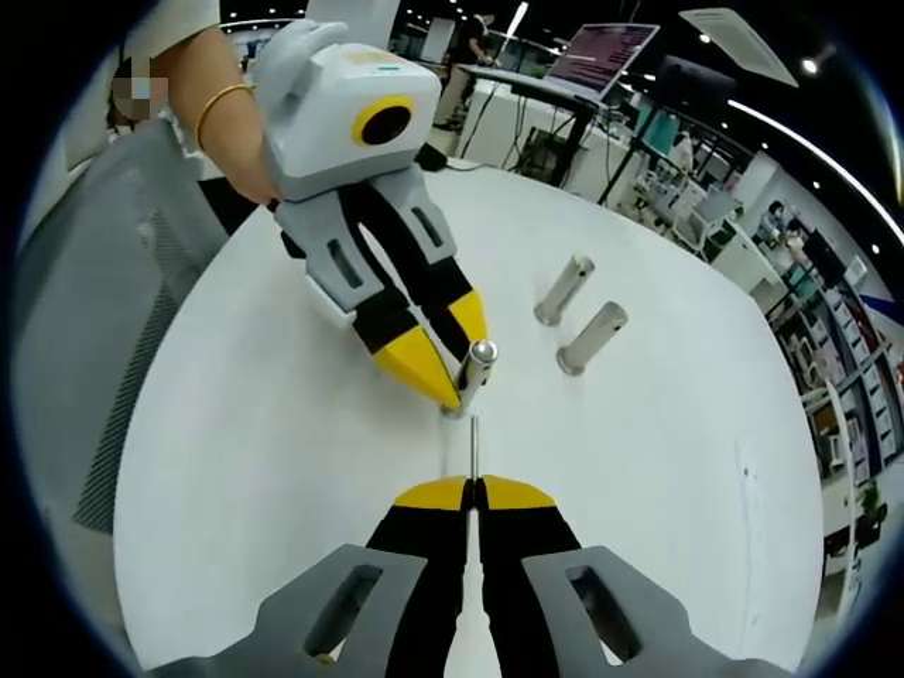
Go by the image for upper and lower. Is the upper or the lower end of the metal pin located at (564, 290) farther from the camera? the lower end
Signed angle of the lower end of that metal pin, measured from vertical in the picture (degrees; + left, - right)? 35
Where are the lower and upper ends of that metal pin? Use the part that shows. (541, 322) and (587, 257)
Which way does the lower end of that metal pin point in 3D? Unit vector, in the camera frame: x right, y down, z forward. x=-0.23, y=0.58, z=0.78
